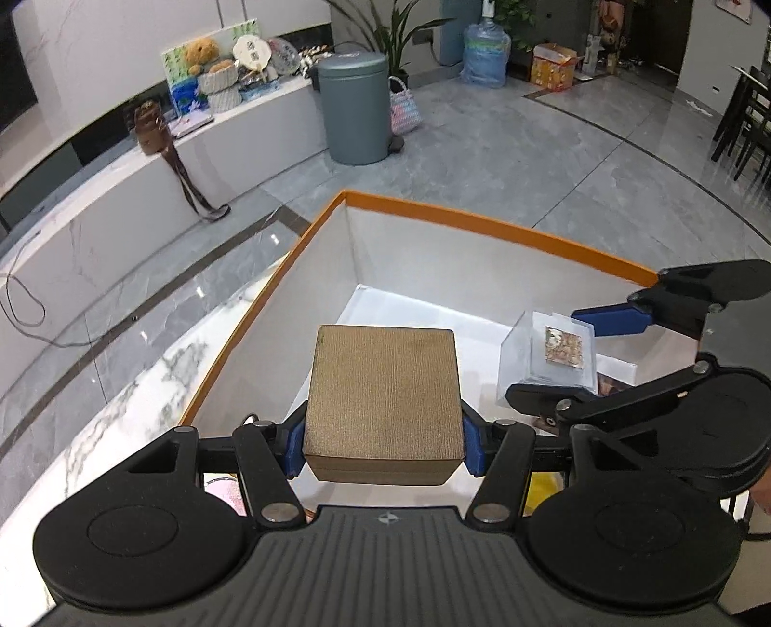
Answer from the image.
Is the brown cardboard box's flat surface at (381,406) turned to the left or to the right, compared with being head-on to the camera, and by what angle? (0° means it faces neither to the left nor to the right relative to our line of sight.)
left by 2°
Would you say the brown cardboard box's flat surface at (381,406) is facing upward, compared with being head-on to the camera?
yes
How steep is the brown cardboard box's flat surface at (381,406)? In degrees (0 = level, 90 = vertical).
3°
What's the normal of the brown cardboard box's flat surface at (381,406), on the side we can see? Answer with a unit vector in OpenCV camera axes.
[-0.02, -0.62, -0.78]
